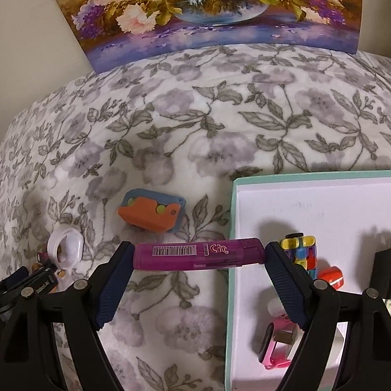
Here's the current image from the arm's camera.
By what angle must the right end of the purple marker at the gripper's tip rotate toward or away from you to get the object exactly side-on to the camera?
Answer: turn it toward me by 2°
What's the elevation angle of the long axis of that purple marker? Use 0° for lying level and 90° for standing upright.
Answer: 14°
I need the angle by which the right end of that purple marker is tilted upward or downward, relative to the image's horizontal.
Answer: up by 3°
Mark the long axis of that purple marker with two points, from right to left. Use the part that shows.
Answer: (264, 251) and (133, 257)
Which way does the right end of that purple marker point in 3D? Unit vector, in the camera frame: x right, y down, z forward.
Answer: (1.00, -0.04, 0.03)
